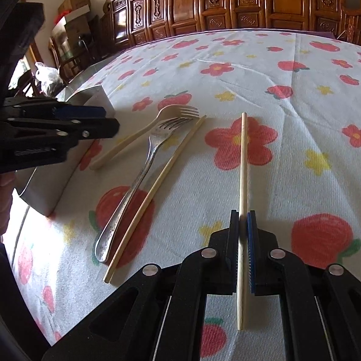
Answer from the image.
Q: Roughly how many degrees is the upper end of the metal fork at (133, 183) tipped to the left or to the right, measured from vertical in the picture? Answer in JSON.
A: {"direction": "right", "degrees": 28}
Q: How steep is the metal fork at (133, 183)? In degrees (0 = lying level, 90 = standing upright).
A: 3°
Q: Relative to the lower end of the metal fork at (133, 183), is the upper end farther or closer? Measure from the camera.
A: Farther
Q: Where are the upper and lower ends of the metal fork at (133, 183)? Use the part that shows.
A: (179, 110) and (100, 261)
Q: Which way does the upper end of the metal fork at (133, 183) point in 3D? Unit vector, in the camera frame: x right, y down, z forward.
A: [0.41, -0.85, 0.34]
